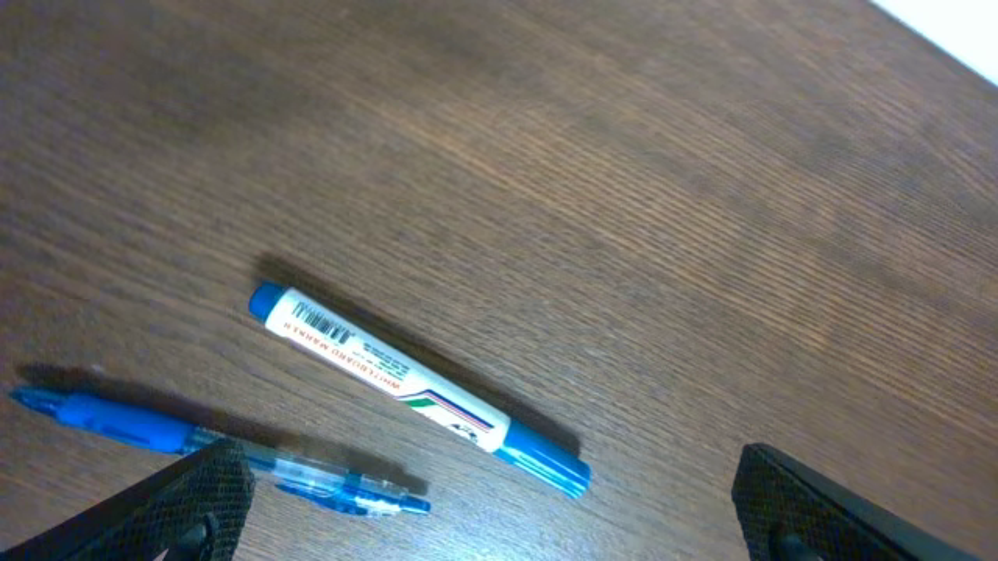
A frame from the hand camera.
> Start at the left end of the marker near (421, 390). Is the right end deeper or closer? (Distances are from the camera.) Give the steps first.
Ends: right (587, 485); left (254, 292)
Axis, left to right (right, down, forward): (0.83, 0.53, 0.18)
Result: Deeper
